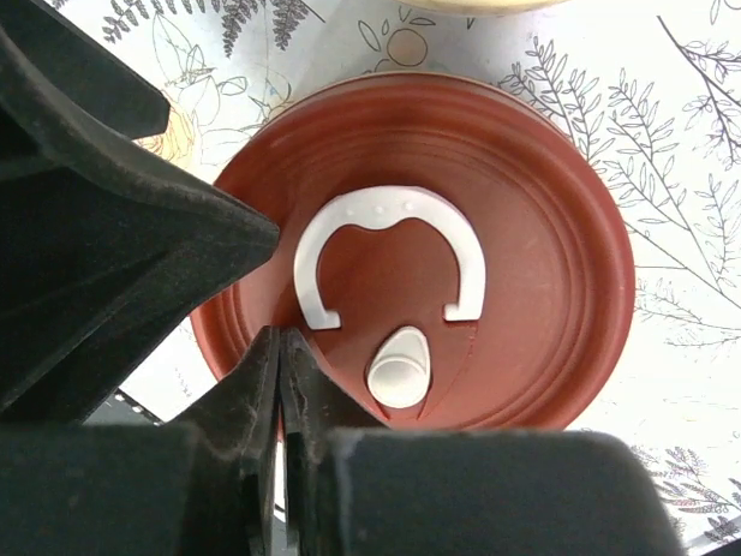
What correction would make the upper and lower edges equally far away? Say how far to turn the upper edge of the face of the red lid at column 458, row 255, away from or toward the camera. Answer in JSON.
{"turn": "away", "degrees": 19}

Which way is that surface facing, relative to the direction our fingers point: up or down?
Up.

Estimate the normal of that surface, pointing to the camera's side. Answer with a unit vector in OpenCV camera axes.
x=-0.03, y=0.36, z=-0.93

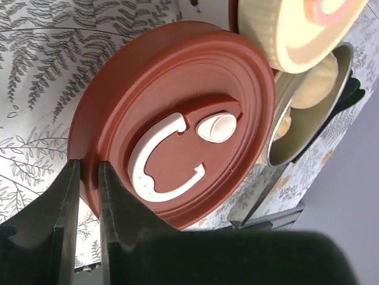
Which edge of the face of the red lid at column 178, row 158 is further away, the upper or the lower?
The lower edge.

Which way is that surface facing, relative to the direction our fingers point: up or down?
Up.

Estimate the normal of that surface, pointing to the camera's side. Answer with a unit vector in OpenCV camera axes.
x=0.63, y=0.51, z=-0.59

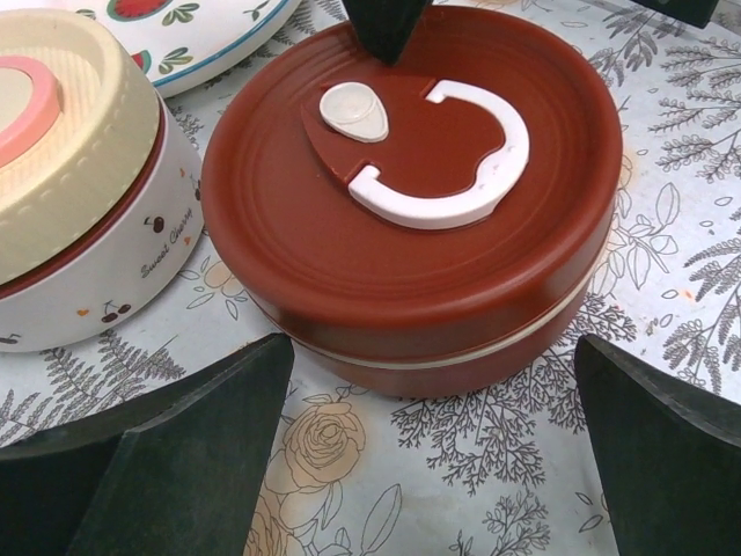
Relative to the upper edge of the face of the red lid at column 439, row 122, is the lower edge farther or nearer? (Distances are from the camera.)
Nearer.

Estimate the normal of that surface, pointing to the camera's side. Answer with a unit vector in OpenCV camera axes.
x=-0.22, y=-0.46, z=-0.86

